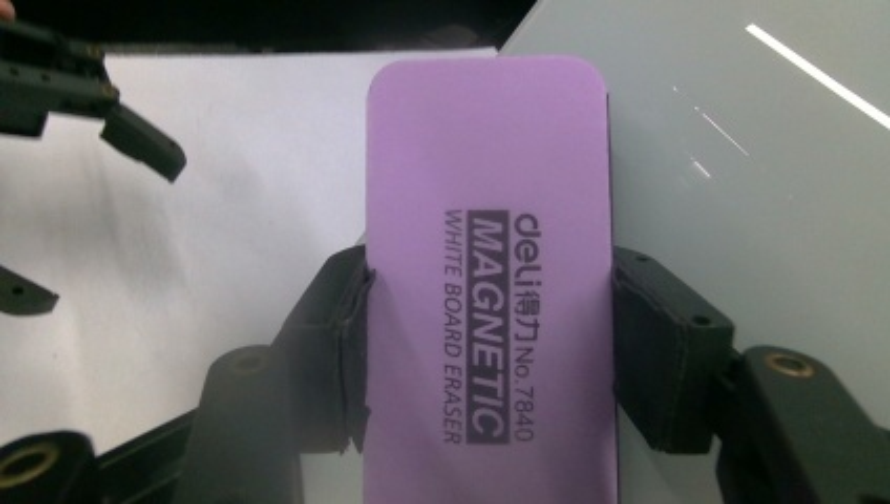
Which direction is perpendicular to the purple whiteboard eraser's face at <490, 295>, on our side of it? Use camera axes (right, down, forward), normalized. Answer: x=-0.08, y=-0.07, z=-0.99
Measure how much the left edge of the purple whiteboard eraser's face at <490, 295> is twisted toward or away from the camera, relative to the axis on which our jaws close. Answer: 5° away
